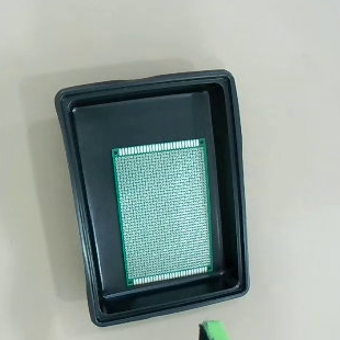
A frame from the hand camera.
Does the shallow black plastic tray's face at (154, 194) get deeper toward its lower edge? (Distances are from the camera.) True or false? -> true
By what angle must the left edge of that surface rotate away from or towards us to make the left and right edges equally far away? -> turn it away from us by 14 deg
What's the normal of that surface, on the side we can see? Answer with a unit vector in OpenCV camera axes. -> (0.28, 0.13, -0.95)
